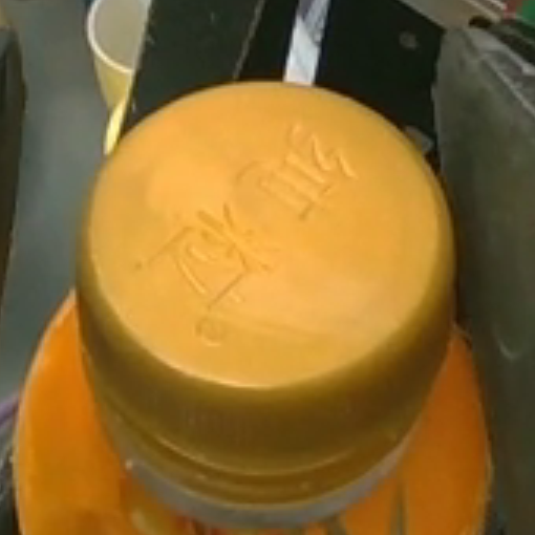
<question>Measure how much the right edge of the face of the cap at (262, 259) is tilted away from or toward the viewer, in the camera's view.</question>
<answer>1° toward the viewer.</answer>
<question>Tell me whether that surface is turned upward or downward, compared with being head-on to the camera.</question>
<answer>Upward.</answer>
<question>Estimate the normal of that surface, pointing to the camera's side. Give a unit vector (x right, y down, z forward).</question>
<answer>(0.00, -0.48, -0.88)</answer>
